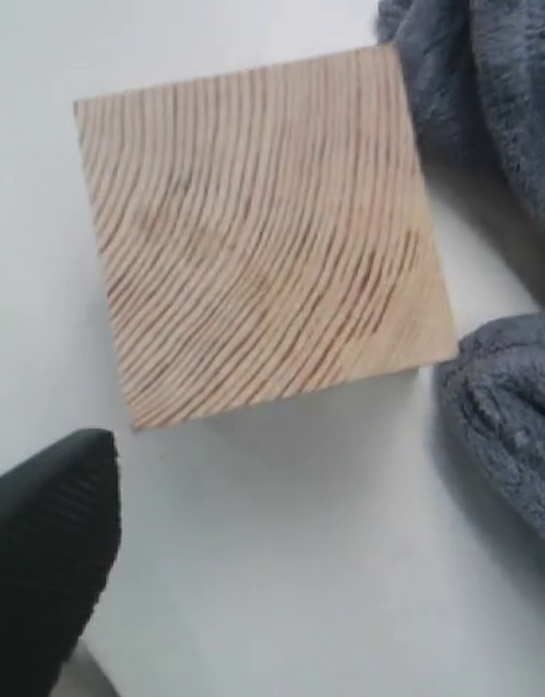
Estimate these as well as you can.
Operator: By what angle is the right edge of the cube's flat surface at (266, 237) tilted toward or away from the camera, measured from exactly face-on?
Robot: Toward by 6 degrees
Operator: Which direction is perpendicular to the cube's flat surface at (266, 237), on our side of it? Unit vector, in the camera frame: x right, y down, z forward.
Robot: [-0.09, -0.07, -0.99]
